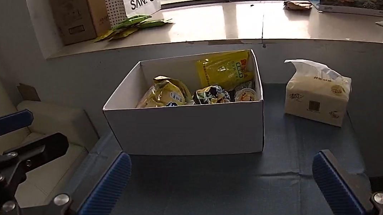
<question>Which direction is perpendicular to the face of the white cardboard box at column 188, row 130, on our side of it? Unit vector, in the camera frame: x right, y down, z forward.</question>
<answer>[-0.15, 0.60, -0.78]</answer>
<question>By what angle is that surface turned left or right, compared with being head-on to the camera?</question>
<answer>Left by 12°</answer>
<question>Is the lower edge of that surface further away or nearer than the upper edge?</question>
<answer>Further away</answer>
